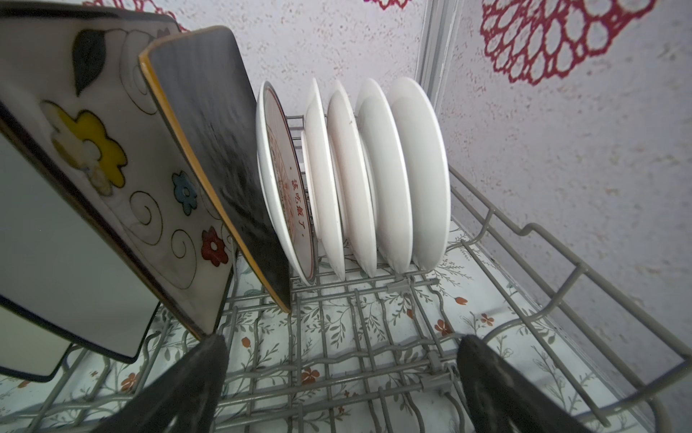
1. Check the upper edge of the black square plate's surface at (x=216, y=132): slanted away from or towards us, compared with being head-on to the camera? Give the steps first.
Normal (right, down, forward): x=0.97, y=-0.24, z=0.04
Result: Away
